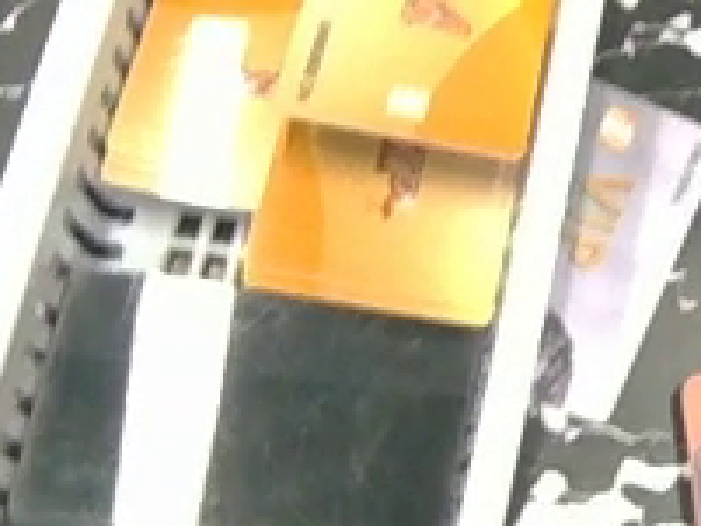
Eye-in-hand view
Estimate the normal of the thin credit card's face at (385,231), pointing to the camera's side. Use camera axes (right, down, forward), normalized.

[0.01, -0.23, -0.97]

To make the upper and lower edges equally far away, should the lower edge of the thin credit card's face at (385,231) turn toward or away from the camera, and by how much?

Turn it 14° away from the camera.

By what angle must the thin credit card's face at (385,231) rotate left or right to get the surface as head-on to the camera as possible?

Turn it 1° left.

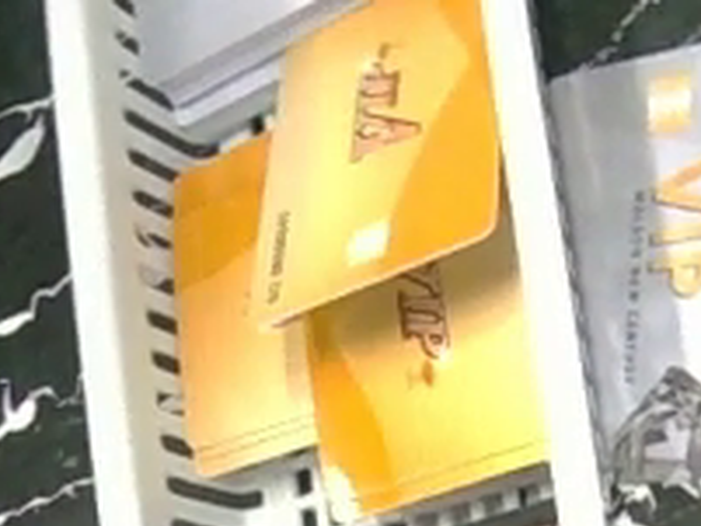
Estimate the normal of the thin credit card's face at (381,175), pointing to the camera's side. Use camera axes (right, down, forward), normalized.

[-0.52, -0.60, -0.61]

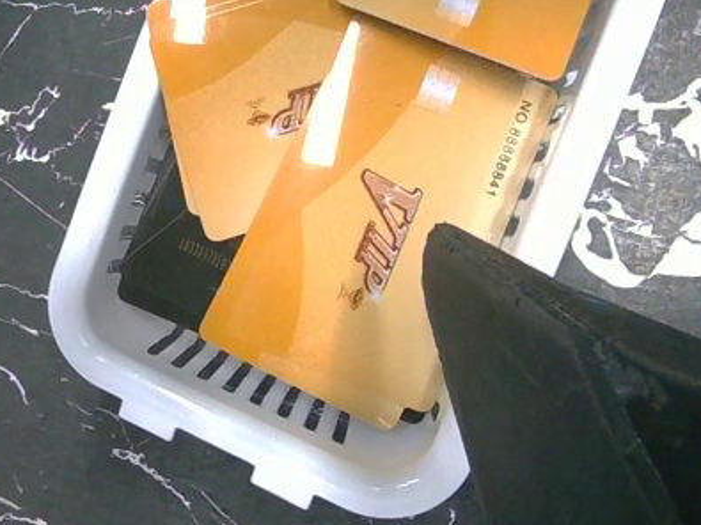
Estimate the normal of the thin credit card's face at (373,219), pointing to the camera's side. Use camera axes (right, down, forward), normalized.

[0.13, 0.14, -0.98]

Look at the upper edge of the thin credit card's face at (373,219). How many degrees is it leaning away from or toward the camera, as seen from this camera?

5° toward.

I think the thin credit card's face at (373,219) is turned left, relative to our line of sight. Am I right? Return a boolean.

False

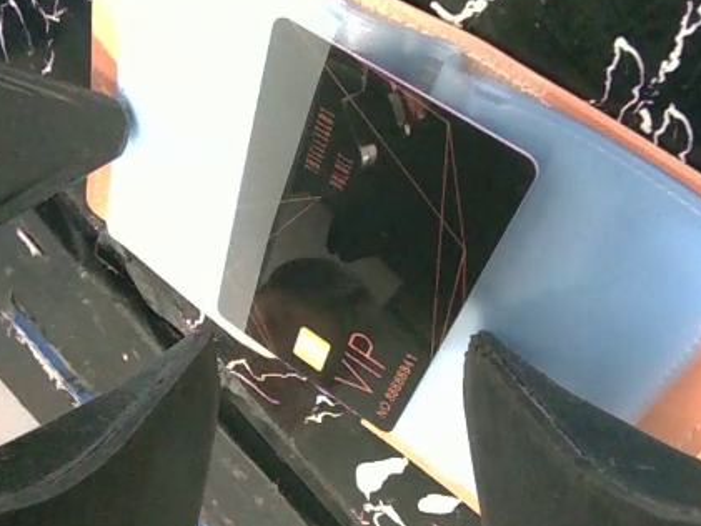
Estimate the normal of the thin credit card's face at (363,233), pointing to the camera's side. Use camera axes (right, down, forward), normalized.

[-0.53, 0.48, -0.70]

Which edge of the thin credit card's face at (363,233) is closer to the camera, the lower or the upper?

Upper.

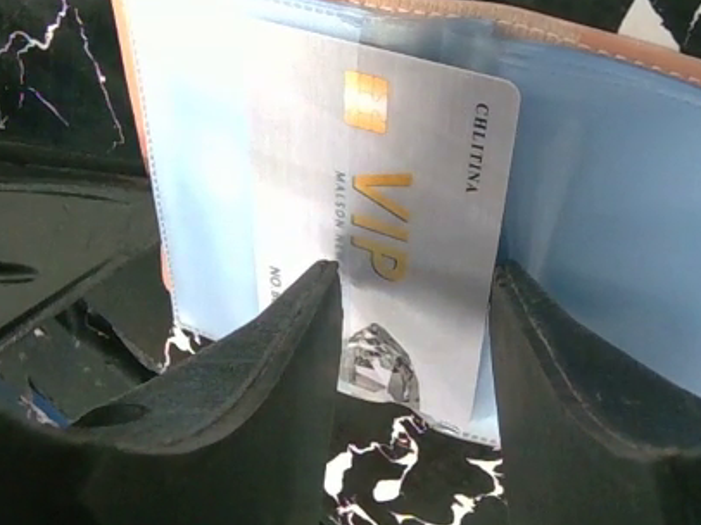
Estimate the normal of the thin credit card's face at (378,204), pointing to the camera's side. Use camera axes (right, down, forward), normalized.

[-0.45, 0.52, -0.73]

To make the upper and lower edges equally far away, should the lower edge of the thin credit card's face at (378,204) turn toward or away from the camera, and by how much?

Turn it 31° toward the camera.

